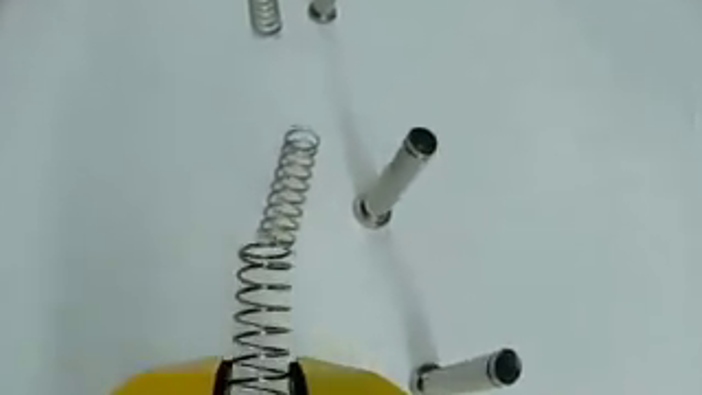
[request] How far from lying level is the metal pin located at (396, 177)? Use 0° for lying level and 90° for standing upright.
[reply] 88 degrees
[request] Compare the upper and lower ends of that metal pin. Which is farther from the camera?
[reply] lower
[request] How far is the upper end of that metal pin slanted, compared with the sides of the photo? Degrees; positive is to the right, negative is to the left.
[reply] 37
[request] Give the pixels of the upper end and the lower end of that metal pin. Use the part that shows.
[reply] (430, 131) and (361, 222)
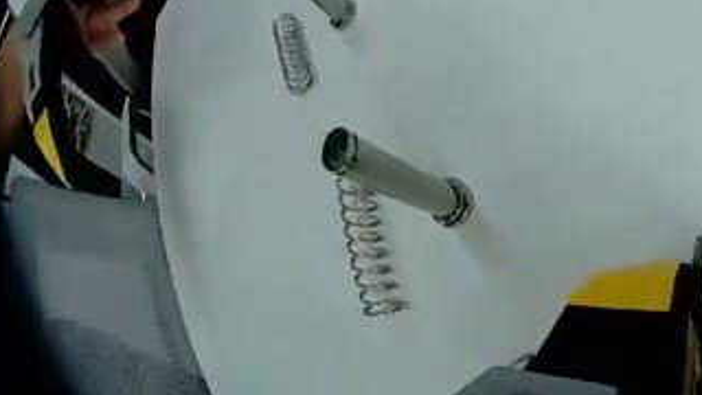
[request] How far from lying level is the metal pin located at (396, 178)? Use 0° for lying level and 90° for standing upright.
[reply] 88 degrees
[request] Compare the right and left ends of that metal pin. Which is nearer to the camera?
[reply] left
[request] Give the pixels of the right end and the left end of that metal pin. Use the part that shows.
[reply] (471, 210) and (323, 143)
